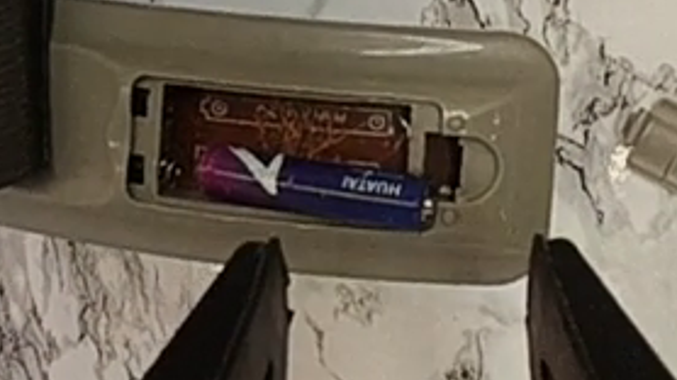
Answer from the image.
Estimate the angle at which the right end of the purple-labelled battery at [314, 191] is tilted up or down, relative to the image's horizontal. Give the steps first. Ends: right [432, 209]; left [197, 167]
Result: 10 deg down.
